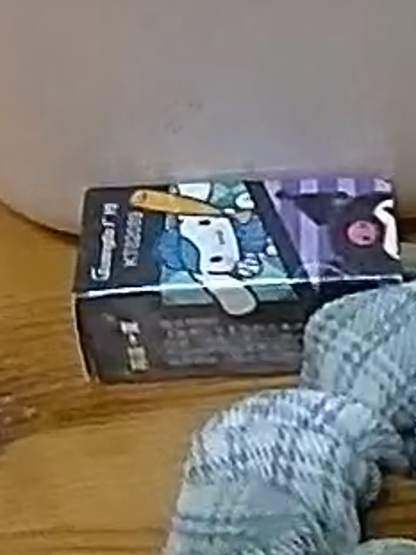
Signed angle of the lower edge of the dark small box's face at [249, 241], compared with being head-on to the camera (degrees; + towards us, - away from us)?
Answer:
45
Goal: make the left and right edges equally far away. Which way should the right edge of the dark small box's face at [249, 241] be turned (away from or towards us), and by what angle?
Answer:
Turn it 7 deg away from us
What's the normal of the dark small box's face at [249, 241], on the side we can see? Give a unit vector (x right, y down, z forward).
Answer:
x=-0.11, y=-0.69, z=-0.72
